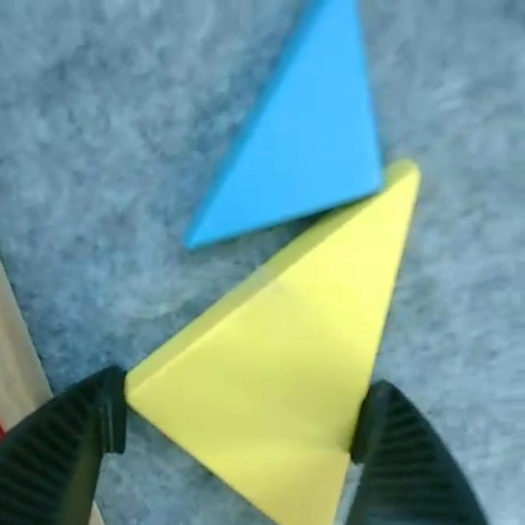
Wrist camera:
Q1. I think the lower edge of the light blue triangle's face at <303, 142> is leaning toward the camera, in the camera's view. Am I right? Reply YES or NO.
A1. NO

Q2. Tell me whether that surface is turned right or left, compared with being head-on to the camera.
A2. right

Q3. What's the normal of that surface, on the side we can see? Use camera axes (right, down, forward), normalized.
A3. x=0.17, y=0.36, z=-0.92

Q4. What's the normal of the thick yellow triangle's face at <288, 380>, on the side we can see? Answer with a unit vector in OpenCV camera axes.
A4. x=0.18, y=0.40, z=-0.90

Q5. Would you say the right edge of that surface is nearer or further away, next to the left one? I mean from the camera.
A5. further away

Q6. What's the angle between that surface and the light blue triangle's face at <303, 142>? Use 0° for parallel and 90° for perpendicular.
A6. 2 degrees

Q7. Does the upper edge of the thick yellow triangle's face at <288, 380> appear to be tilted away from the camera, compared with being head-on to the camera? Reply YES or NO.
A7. NO

